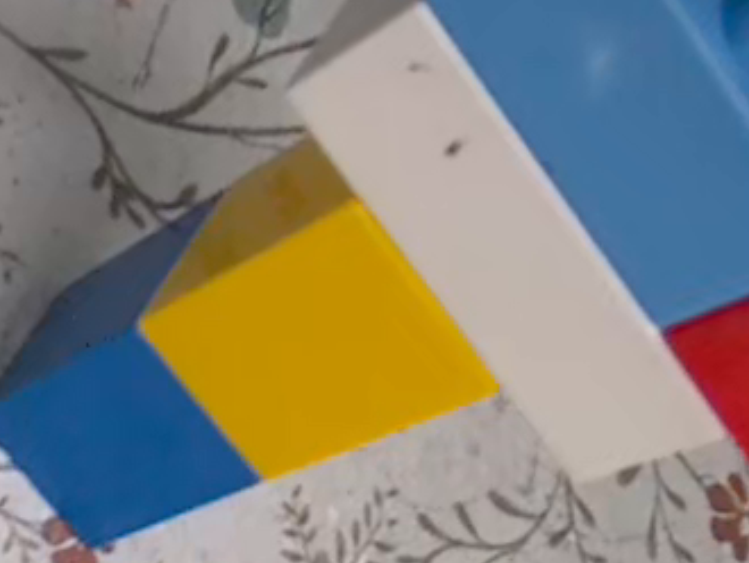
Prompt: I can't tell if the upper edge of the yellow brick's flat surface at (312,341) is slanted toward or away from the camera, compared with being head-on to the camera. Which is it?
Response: toward the camera

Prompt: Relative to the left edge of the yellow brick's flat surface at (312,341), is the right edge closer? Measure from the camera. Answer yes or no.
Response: yes

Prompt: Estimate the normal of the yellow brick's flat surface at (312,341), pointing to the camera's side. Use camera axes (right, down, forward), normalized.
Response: (-0.33, 0.61, -0.72)

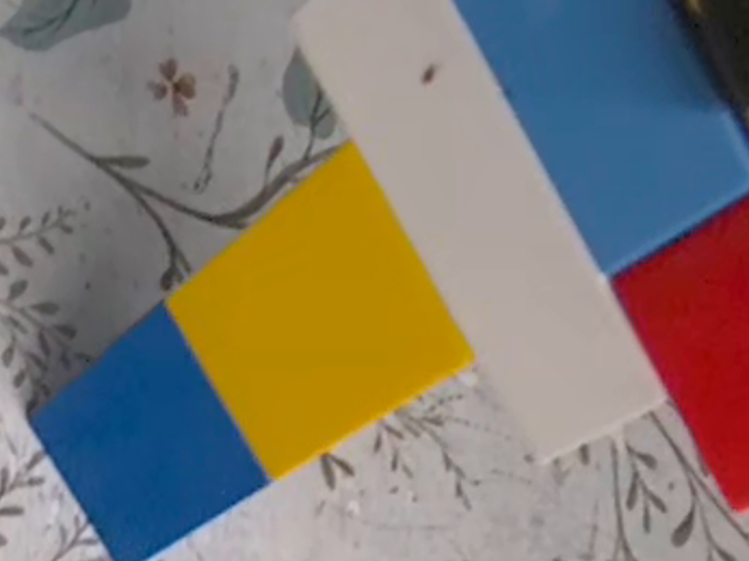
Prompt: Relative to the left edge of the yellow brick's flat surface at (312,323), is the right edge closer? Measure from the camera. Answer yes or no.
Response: yes

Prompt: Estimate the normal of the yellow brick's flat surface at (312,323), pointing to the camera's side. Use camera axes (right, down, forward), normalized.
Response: (-0.49, 0.31, -0.82)

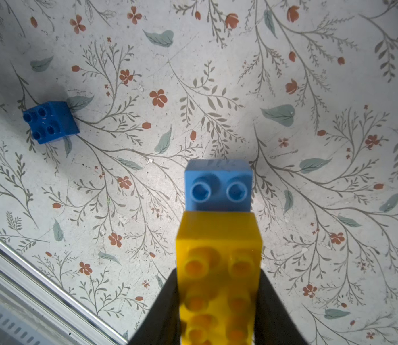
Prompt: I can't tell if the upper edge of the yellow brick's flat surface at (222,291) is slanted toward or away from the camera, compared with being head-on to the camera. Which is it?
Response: toward the camera

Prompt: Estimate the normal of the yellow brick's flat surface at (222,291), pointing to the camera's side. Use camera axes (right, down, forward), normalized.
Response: (-0.12, 0.15, -0.98)

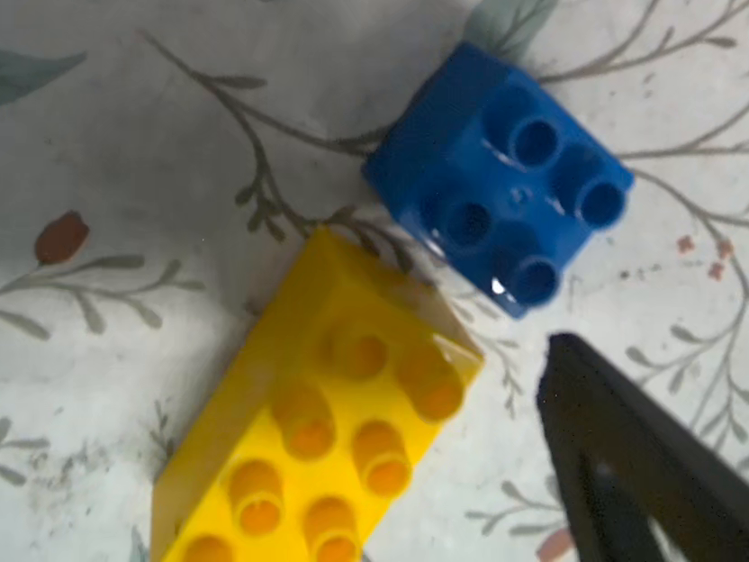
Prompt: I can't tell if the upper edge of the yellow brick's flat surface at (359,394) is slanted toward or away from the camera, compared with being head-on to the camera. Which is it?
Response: toward the camera

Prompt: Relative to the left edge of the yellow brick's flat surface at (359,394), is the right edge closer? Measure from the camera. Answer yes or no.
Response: no

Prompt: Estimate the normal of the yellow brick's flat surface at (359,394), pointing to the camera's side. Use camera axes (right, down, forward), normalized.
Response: (0.30, 0.49, -0.82)

